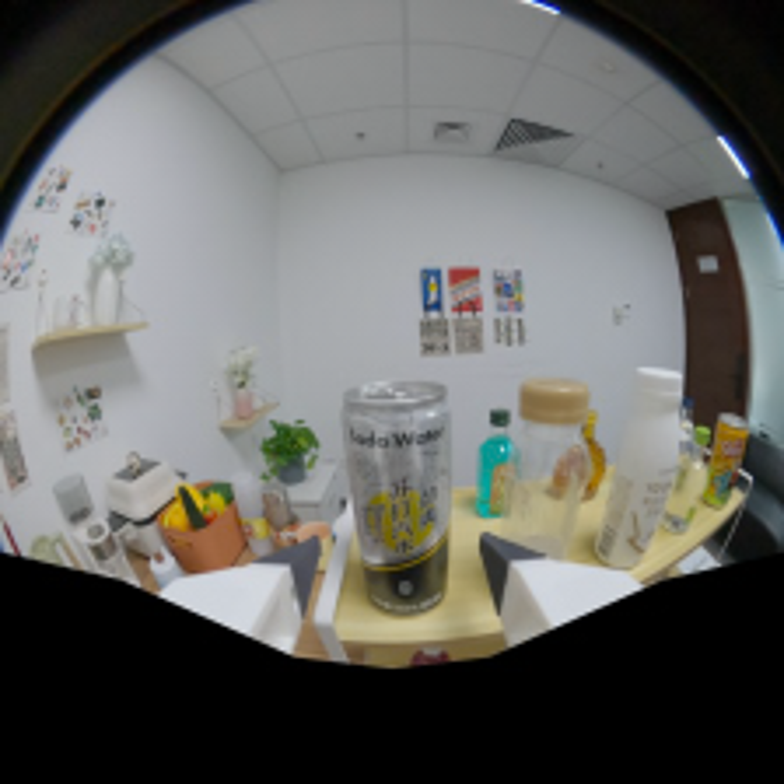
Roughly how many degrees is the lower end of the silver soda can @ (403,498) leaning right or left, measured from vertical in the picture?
2° right

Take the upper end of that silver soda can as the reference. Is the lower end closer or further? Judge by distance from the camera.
further

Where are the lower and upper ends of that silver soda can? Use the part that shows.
(408,614) and (398,381)

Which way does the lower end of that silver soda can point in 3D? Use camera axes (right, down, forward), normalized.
x=0.05, y=0.98, z=0.20

